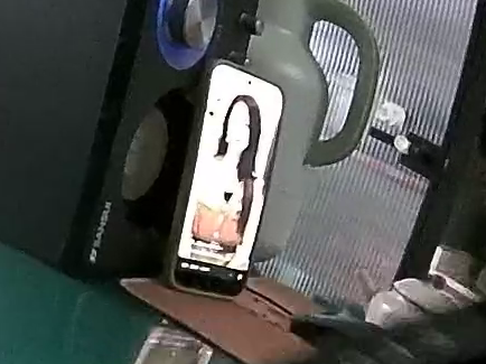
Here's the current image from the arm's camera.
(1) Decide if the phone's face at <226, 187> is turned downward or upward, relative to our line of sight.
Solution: Downward.
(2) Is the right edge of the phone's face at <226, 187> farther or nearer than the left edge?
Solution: Farther.
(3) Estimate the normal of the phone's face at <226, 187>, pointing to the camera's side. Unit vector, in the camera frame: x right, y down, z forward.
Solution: (0.73, 0.16, -0.66)
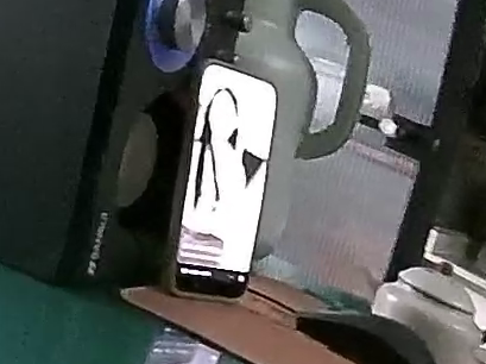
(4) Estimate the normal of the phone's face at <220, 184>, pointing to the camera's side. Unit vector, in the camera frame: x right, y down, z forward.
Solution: (0.76, 0.12, -0.64)
